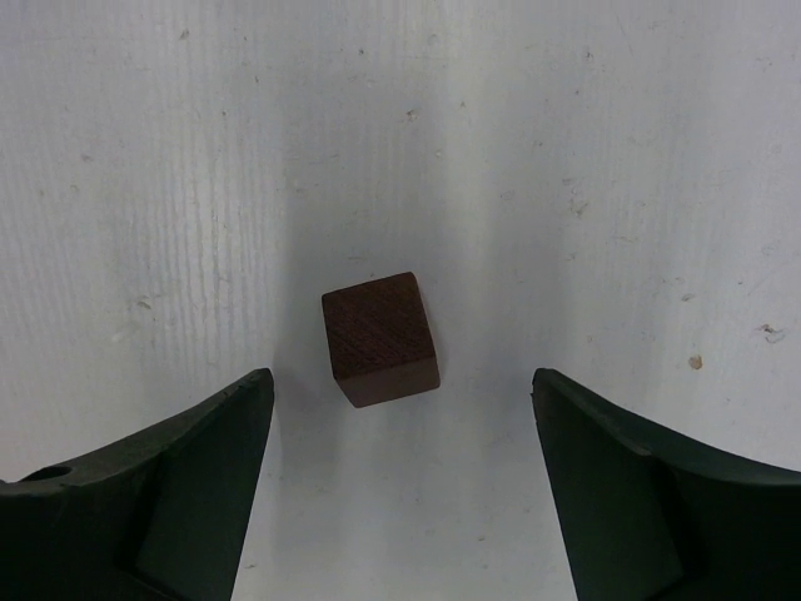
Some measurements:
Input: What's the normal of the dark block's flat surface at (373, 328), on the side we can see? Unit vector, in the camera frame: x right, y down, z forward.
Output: (-0.04, -0.35, -0.94)
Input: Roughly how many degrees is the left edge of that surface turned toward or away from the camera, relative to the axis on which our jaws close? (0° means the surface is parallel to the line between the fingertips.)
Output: Away by 1°
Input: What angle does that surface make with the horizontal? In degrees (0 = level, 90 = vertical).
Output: 36°
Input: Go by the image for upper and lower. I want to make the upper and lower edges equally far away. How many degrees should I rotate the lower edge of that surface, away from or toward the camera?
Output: Turn it away from the camera by 17°
